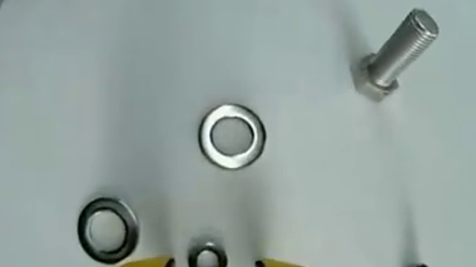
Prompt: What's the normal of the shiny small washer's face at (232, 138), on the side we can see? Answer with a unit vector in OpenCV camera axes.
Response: (0.10, -0.33, -0.94)

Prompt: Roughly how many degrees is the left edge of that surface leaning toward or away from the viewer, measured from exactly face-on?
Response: toward by 5 degrees

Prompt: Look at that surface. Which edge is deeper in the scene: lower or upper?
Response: upper

